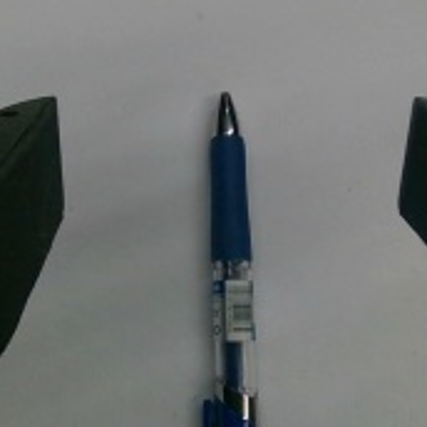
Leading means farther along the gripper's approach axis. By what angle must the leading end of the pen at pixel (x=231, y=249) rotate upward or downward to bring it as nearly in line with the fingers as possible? Turn it downward by 51°.
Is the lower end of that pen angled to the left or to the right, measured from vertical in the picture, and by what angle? To the right by 2°.
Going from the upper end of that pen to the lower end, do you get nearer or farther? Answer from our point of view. Nearer.
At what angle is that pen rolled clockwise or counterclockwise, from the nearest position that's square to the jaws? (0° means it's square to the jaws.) Counterclockwise by 1°.
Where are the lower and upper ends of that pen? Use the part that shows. (x=236, y=425) and (x=226, y=93)
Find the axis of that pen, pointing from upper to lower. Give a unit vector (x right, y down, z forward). x=0.02, y=0.98, z=-0.21
